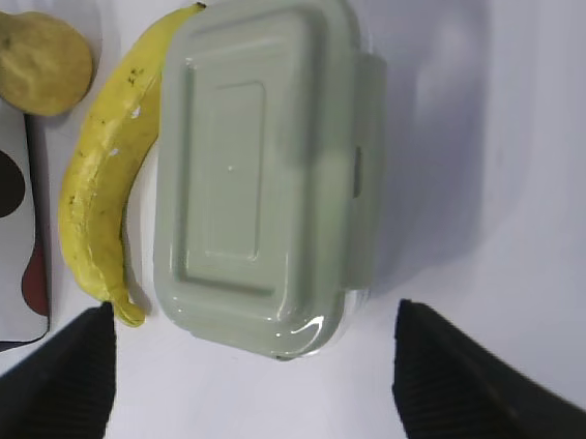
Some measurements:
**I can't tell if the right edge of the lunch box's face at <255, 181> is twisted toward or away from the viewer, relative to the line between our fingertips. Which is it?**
toward the viewer

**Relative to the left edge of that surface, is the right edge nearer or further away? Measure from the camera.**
nearer

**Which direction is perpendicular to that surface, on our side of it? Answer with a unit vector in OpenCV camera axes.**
[-0.56, -0.01, -0.83]

